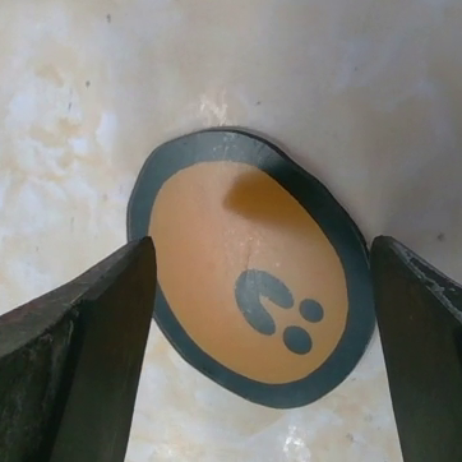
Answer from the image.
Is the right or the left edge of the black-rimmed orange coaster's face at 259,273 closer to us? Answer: right
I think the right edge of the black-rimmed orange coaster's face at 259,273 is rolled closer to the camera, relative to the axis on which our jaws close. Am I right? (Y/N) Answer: Y
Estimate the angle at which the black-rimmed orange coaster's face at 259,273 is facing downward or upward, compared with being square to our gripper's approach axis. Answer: 32° up
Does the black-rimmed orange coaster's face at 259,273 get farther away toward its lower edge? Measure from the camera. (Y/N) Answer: Y
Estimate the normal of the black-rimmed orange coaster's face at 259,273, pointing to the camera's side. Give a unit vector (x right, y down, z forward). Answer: (-0.46, 0.36, -0.81)
